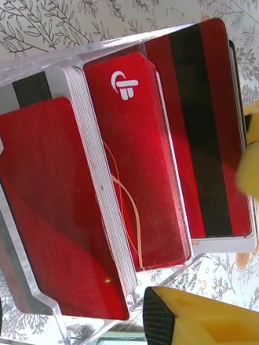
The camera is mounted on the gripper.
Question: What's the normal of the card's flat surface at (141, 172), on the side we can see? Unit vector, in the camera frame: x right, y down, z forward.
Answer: x=0.07, y=0.27, z=-0.96

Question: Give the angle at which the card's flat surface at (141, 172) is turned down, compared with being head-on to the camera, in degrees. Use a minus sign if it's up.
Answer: 16

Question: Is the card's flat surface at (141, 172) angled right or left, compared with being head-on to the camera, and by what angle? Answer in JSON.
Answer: {"direction": "right", "degrees": 6}

